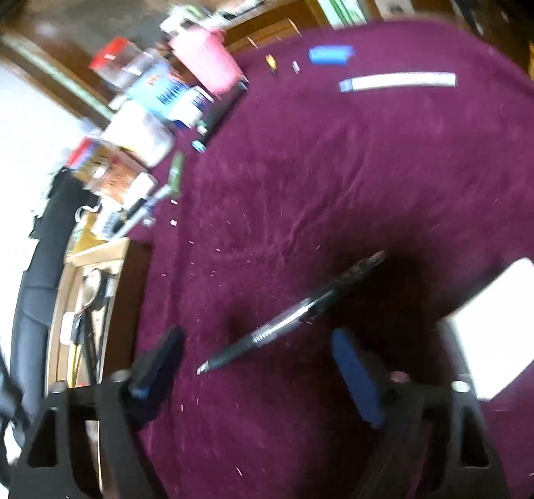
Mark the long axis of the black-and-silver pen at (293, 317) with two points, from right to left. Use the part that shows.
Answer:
(386, 253) and (195, 372)
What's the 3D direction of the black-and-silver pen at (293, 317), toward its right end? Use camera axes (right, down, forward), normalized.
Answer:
(0.78, -0.59, -0.20)
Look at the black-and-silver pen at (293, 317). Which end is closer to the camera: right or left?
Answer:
right
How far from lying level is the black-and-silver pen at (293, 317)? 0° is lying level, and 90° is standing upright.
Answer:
2 deg
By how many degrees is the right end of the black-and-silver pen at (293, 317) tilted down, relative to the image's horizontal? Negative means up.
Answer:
-32
